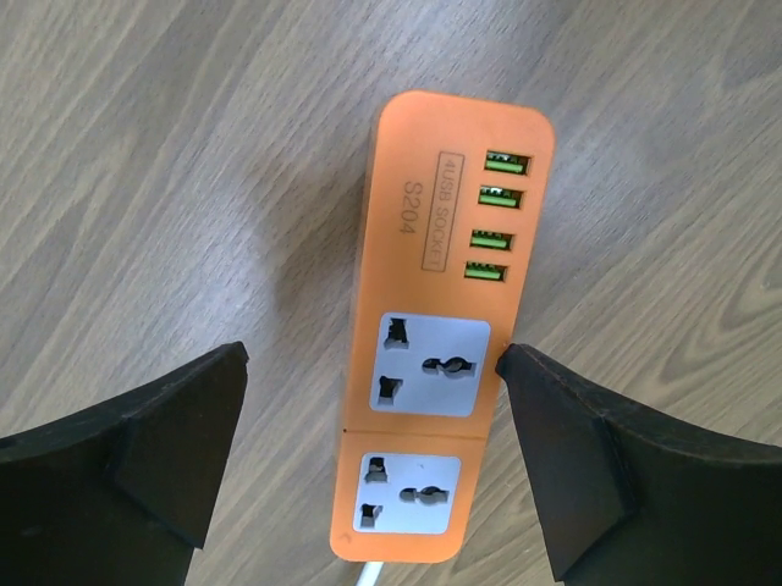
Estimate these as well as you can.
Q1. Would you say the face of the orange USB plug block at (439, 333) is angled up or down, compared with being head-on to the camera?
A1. down

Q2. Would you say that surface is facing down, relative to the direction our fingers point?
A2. no

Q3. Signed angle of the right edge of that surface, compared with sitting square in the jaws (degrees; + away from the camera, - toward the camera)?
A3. 4

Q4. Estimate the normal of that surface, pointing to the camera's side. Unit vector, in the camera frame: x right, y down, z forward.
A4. [0.07, 0.30, -0.95]

